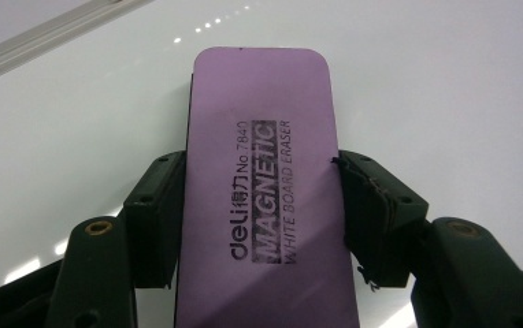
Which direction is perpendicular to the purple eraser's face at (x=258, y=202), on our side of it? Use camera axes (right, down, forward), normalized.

x=0.11, y=-0.35, z=-0.93

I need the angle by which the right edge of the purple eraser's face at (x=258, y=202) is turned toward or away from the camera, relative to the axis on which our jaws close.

1 degree away from the camera.

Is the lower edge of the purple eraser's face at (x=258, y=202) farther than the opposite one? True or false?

False.

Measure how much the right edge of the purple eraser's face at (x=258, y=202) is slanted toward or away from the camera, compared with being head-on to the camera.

6 degrees away from the camera.

